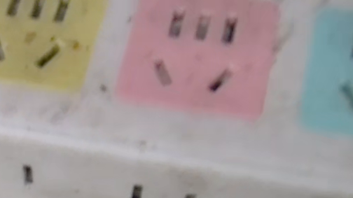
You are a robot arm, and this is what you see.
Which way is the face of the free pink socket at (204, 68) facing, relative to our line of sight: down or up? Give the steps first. Normal (right, down, forward): [0.14, -0.71, -0.69]
Result: Up
